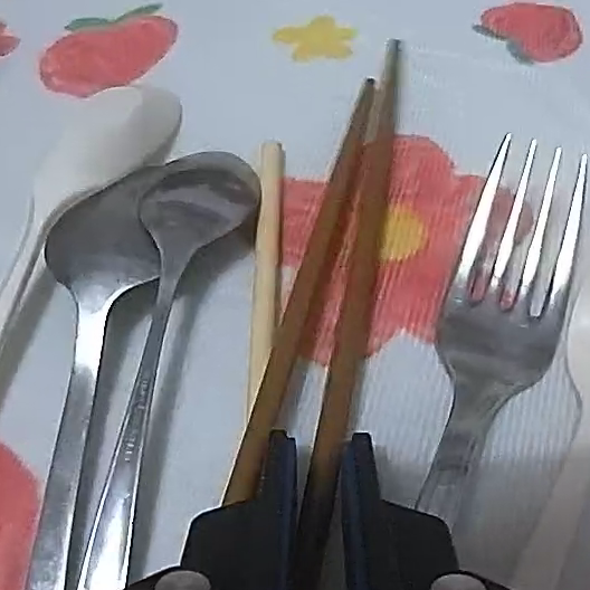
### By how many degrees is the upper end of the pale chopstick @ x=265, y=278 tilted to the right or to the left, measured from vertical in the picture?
to the right by 4°

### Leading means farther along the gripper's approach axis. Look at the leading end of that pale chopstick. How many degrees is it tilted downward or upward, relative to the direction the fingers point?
upward by 42°

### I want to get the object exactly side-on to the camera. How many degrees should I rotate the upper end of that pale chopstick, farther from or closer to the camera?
turn it closer to the camera by 35°

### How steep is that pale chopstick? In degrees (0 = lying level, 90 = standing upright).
1°

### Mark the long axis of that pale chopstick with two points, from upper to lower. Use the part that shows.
x=274, y=141 and x=257, y=415

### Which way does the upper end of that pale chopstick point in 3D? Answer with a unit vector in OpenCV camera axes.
x=0.03, y=-0.84, z=0.54

